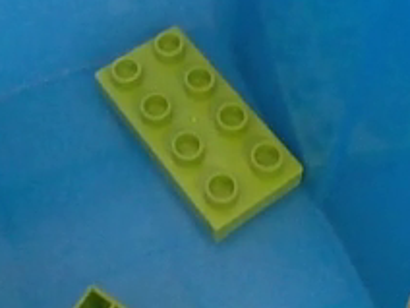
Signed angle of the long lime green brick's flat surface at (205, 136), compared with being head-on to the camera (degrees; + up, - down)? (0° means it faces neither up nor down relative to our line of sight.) 28
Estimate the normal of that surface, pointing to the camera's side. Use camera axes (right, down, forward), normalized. x=-0.04, y=-0.44, z=-0.90
